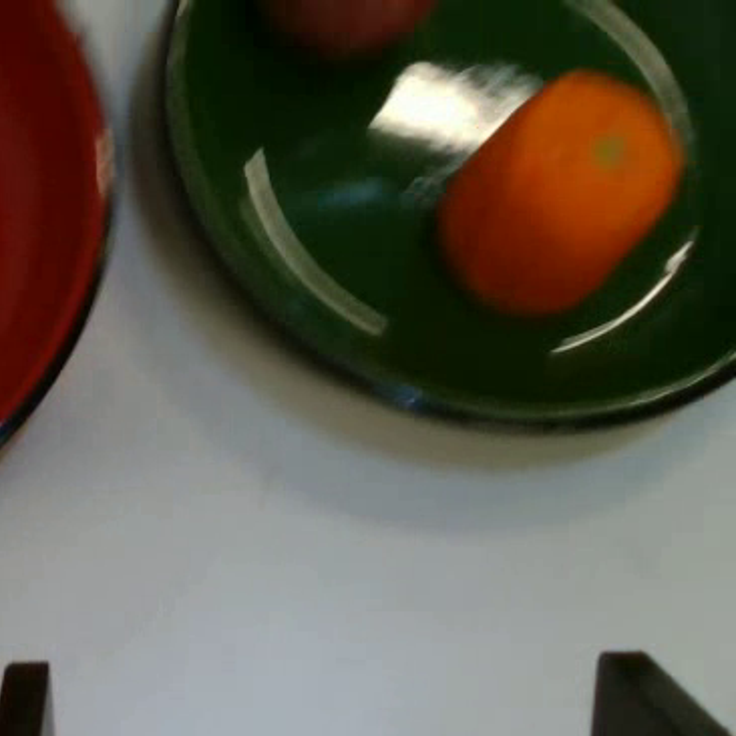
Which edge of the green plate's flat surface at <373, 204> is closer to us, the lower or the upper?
The lower edge
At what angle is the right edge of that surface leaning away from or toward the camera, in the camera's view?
Away from the camera by 17 degrees
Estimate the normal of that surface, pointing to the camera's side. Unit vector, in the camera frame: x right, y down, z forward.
[0.27, -0.37, -0.89]
